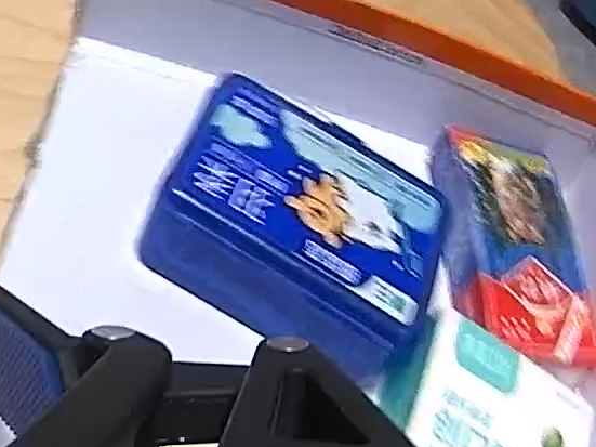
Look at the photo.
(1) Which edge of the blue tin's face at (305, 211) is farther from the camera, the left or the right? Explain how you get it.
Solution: Normal (right, down, forward): x=0.40, y=-0.54, z=-0.74
Result: Right
